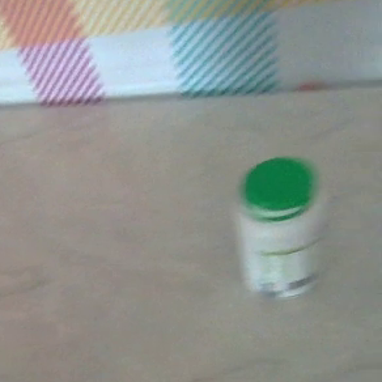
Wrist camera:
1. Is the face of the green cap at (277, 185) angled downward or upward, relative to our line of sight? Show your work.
Normal (right, down, forward): (-0.17, -0.59, -0.79)
Result: upward
